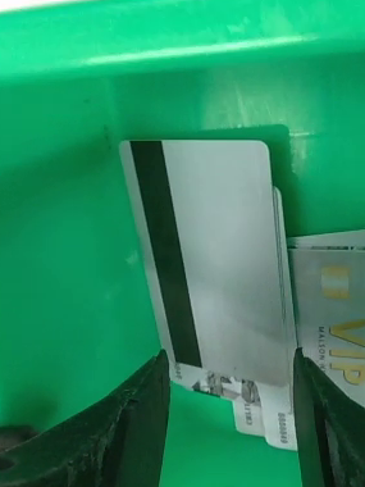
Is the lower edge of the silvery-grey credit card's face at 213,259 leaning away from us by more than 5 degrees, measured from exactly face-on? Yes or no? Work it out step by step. Normal (right, down, forward): x=-0.45, y=0.40, z=-0.80
Result: yes
